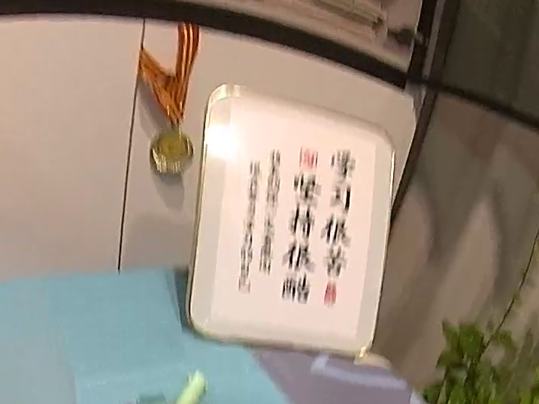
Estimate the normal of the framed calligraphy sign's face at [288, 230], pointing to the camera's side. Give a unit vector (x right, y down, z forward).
[0.31, -0.14, -0.94]

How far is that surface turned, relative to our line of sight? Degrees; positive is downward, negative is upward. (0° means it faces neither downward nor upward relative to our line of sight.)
-5

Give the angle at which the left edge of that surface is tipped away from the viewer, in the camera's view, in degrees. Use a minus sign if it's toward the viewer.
-20

